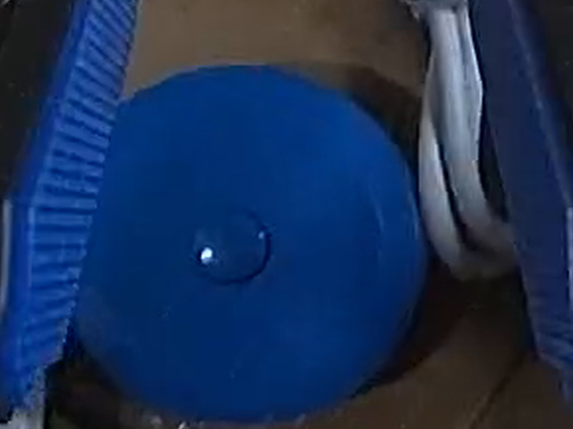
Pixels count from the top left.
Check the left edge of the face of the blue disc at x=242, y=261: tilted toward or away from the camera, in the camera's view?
away
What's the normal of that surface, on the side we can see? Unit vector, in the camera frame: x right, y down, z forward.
x=-0.13, y=-0.01, z=-0.99
